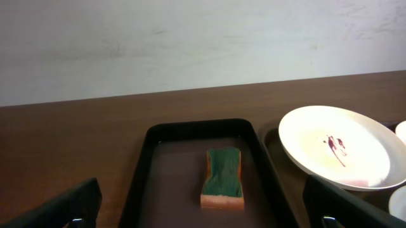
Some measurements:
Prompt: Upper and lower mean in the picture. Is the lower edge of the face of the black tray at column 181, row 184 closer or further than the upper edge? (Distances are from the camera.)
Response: closer

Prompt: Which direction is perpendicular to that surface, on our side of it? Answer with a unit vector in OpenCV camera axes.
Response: [-0.05, -0.86, -0.50]

